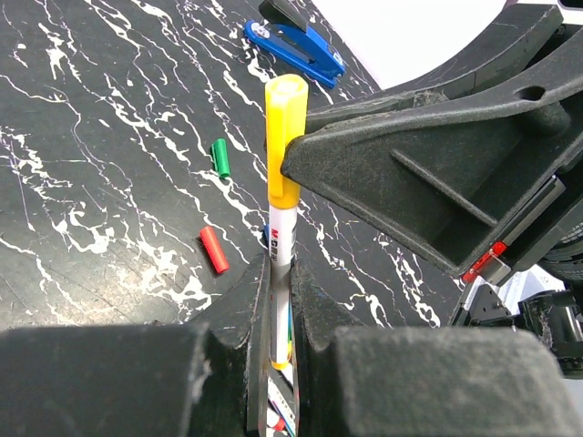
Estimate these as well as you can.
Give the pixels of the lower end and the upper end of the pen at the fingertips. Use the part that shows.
280,369 and 283,74

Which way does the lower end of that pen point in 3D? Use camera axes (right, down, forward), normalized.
[-0.03, 0.80, 0.60]

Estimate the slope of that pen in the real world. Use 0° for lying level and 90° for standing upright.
52°

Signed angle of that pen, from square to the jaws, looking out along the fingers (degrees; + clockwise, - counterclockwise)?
1

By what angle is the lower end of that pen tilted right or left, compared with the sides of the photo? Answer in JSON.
{"direction": "left", "degrees": 1}

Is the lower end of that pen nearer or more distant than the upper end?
More distant

